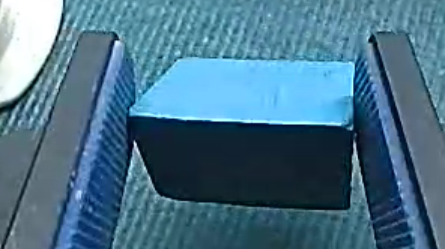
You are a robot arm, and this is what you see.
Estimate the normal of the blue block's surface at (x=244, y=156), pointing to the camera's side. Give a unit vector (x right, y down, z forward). (-0.13, 0.83, -0.55)
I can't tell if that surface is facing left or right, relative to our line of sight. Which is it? Left.
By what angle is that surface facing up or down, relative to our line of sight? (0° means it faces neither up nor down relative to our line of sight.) 58 degrees down.
